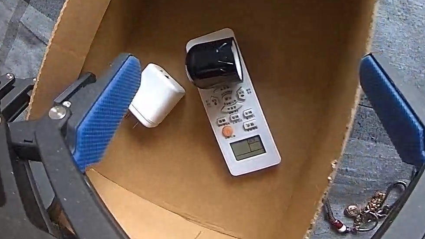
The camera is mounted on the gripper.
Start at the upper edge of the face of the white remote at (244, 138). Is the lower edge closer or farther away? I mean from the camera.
Farther away

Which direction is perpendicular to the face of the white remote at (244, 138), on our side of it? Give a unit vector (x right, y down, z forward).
[-0.21, 0.19, -0.96]

